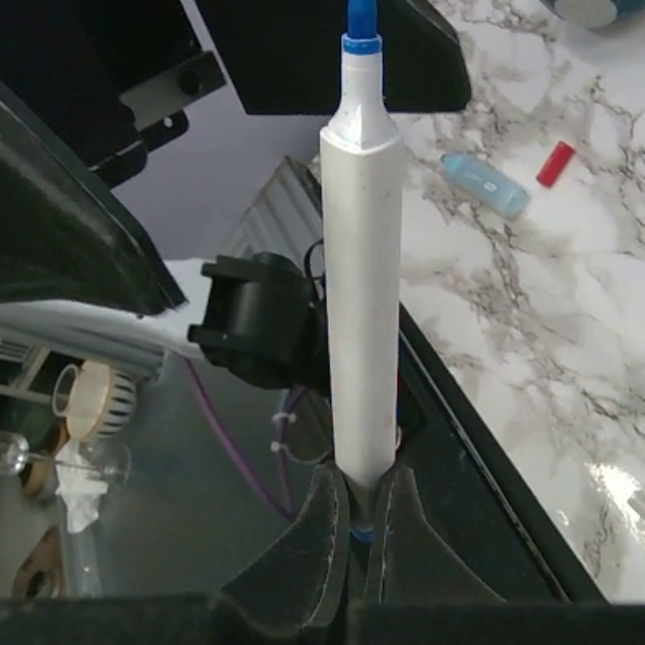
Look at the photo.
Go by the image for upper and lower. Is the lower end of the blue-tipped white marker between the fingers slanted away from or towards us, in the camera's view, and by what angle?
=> Away from us by 33°.
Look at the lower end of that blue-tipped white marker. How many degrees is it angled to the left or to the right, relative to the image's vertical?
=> To the left by 1°.
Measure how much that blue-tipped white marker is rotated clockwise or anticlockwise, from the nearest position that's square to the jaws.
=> Clockwise by 3°.
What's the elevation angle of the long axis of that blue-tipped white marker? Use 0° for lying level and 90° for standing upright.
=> 37°.
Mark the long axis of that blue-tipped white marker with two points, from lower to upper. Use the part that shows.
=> (359, 512) and (366, 0)
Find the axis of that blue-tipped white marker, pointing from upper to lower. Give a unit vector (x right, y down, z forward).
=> (0.02, 0.84, 0.55)
